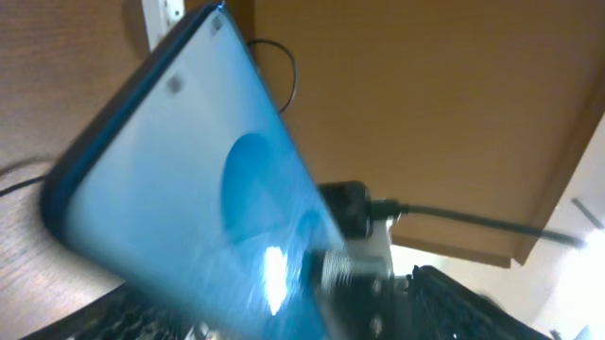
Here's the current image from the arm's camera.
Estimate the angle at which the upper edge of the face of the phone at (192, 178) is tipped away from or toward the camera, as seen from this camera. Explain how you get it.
Normal (right, down, forward): [0.93, -0.08, -0.35]
Result: 6 degrees away from the camera
